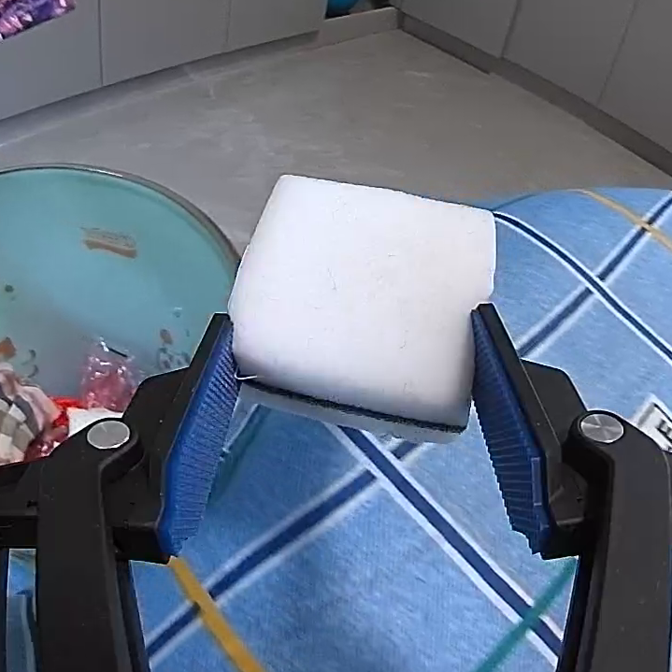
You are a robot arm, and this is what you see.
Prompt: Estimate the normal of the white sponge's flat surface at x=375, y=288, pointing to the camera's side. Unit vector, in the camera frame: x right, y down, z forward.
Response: [0.00, -0.47, -0.89]

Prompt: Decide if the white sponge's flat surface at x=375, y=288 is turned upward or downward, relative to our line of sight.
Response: upward

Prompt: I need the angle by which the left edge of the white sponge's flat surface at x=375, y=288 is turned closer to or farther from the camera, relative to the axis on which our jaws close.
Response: 1° closer to the camera

